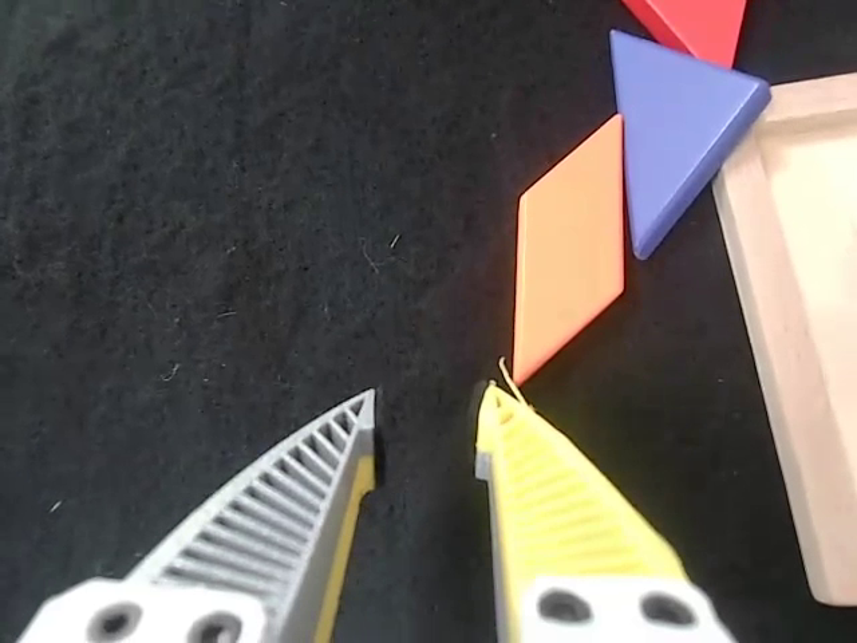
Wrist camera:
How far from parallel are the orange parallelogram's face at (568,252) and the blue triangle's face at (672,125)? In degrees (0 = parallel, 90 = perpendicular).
16°
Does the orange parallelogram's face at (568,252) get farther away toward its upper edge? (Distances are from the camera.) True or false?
true
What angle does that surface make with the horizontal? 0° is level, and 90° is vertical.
18°
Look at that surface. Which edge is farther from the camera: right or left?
the left edge
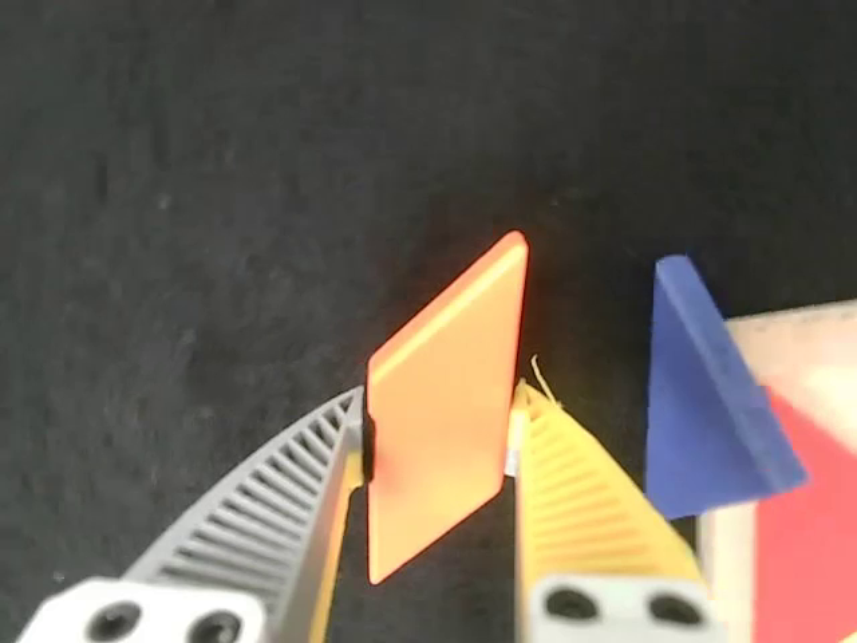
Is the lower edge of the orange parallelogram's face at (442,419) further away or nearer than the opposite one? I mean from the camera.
further away
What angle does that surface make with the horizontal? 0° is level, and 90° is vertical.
9°
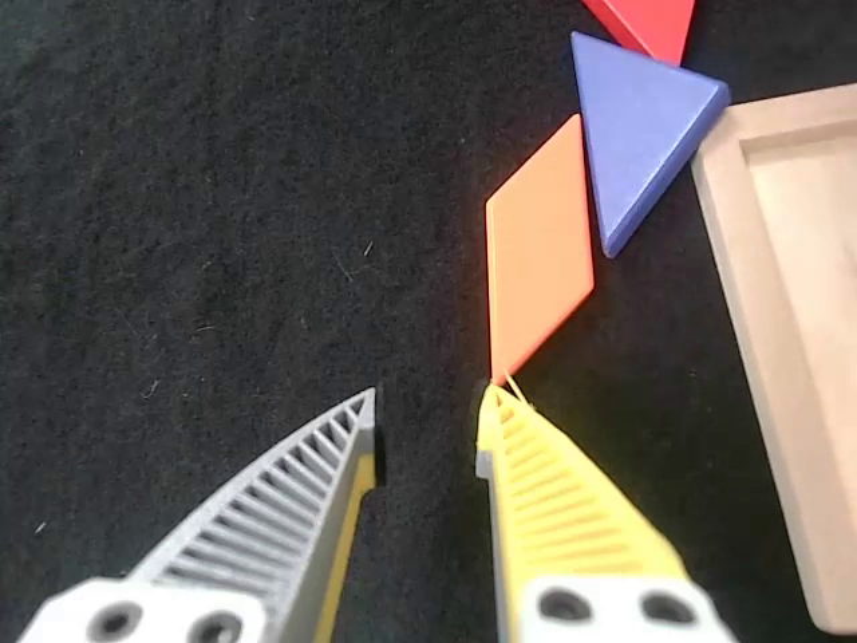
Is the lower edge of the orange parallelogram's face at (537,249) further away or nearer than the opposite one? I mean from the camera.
nearer
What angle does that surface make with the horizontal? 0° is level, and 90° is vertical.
5°
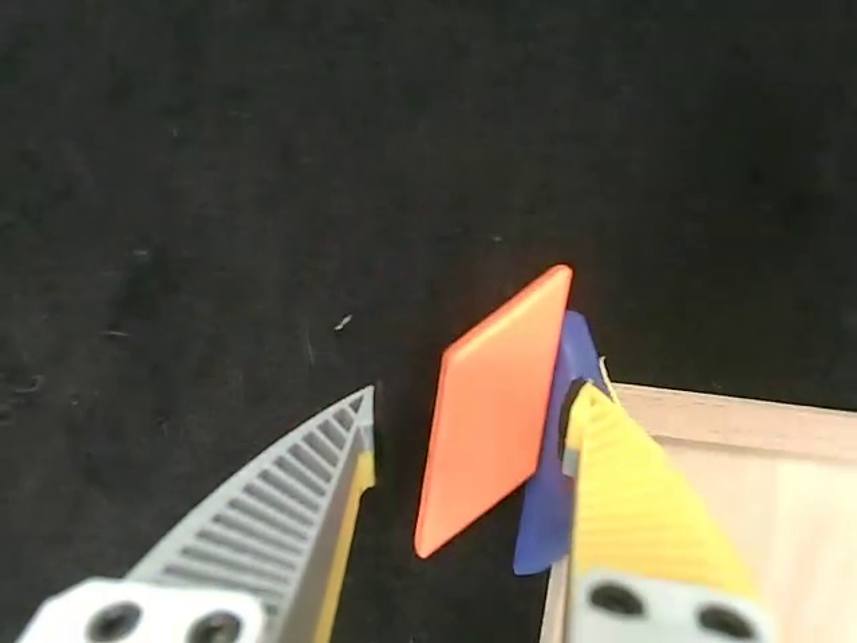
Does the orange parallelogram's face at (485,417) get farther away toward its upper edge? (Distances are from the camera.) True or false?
false
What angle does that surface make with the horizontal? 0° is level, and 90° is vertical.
10°
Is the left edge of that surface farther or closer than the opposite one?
closer
